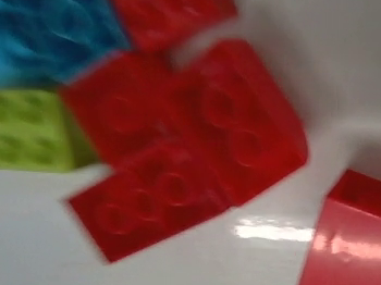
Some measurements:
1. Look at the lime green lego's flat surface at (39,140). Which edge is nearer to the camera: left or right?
The right edge.
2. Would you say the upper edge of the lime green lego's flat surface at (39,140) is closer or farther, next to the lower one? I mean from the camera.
Closer.
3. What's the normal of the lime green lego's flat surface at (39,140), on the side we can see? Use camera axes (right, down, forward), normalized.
(-0.47, 0.23, -0.86)
